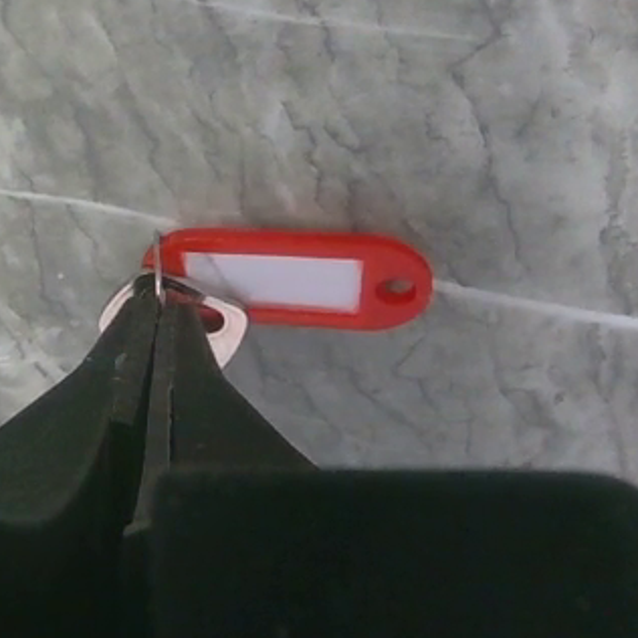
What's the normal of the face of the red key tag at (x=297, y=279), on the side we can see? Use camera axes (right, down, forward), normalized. (-0.08, 0.54, -0.84)
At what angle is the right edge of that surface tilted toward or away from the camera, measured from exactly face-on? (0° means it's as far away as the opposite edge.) toward by 6 deg
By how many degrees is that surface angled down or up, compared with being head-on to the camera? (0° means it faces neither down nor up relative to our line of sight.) down by 31 deg
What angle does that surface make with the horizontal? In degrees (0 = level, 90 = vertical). 3 deg
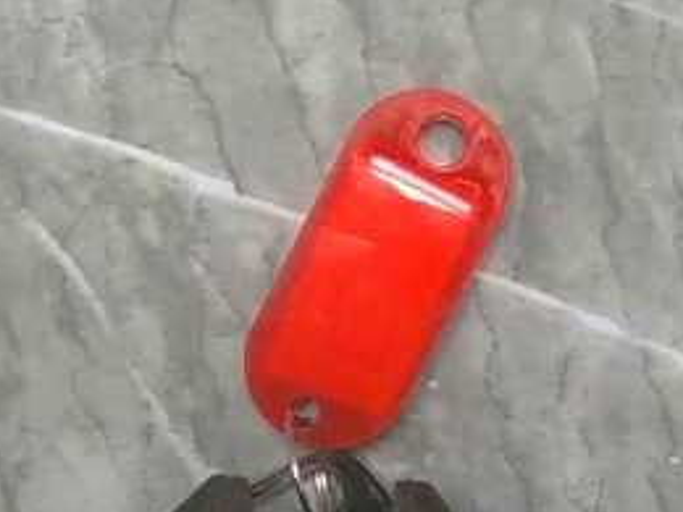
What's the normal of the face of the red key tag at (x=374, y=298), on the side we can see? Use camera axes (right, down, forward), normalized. (-0.09, 0.03, -1.00)
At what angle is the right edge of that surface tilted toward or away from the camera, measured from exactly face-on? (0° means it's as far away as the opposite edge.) toward by 3 deg
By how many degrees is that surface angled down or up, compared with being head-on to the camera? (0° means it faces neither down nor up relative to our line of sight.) down by 4 deg
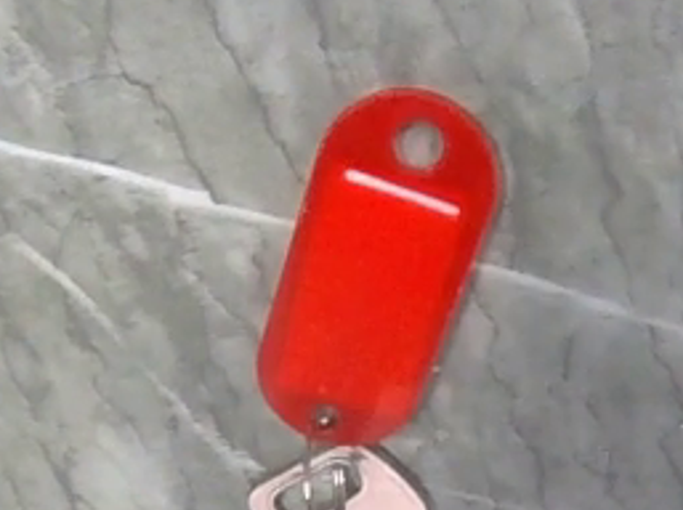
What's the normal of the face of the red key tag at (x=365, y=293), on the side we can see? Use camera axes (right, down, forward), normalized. (-0.18, 0.40, -0.90)
